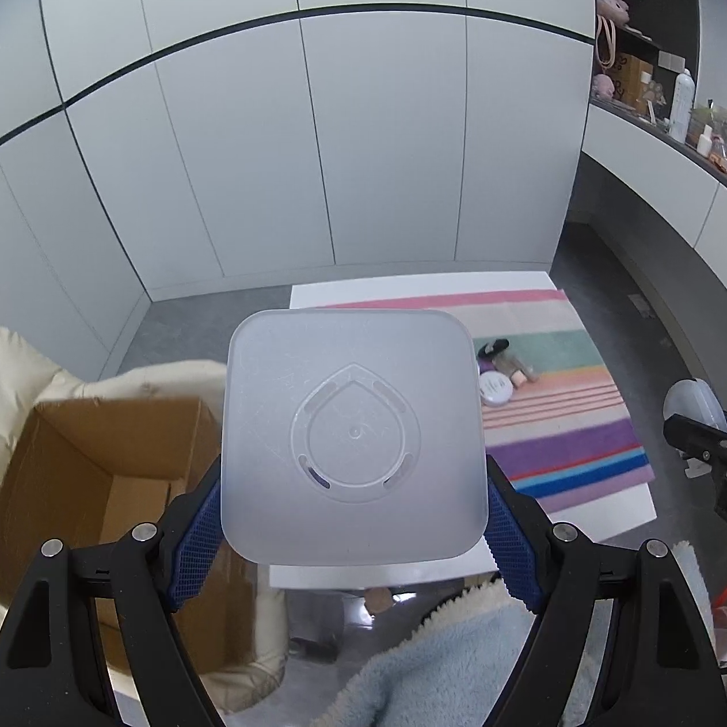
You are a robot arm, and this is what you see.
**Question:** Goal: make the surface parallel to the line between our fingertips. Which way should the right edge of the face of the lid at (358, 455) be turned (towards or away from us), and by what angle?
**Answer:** 0°

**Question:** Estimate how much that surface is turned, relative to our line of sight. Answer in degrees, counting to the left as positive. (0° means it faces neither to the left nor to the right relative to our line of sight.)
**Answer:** -2

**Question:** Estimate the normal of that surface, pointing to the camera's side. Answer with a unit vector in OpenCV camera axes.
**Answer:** [0.05, -0.31, -0.95]

